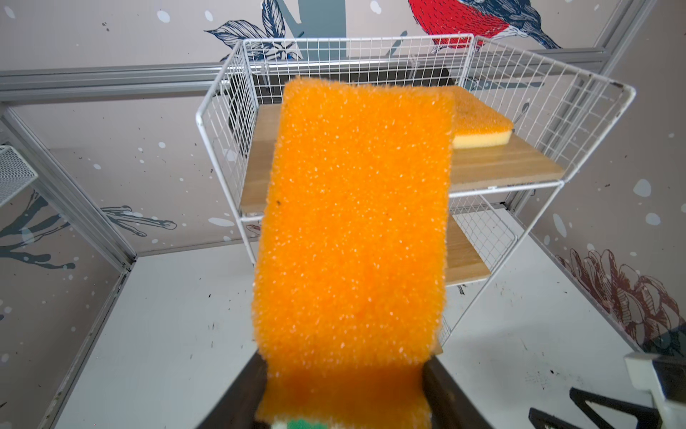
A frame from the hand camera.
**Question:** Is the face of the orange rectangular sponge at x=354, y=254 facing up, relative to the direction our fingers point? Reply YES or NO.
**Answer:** YES

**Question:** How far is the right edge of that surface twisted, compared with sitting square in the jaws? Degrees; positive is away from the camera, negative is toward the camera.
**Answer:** 0

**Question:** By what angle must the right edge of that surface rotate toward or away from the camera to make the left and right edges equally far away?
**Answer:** turn it 3° toward the camera

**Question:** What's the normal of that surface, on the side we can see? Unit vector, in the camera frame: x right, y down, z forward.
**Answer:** (0.01, -0.13, -0.99)

